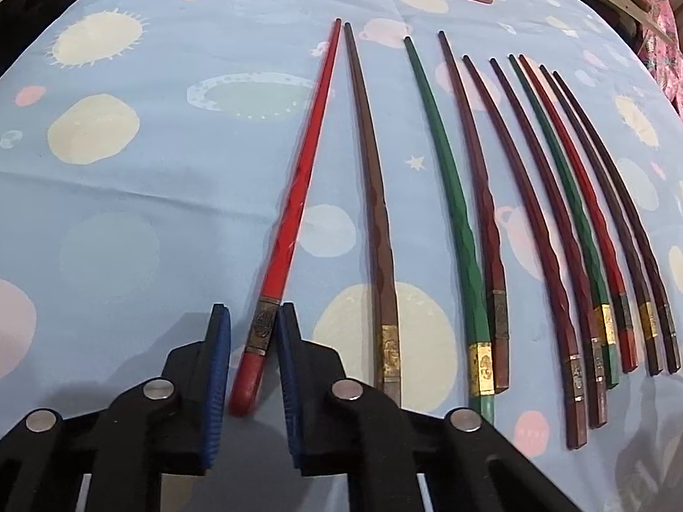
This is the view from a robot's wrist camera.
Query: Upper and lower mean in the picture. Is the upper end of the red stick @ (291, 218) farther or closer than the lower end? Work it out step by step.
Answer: Ends: upper (338, 18); lower (237, 416)
Axis, lower to upper (right, down, forward): (0.14, -0.86, 0.49)
Result: farther
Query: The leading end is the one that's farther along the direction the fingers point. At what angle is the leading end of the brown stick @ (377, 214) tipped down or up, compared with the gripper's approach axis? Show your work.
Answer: Ends: upper (346, 23); lower (387, 406)
Axis, lower to upper (right, down, forward): (-0.03, -0.88, 0.47)
Fingers: (-0.22, -0.37, 0.90)
Result: up by 41 degrees
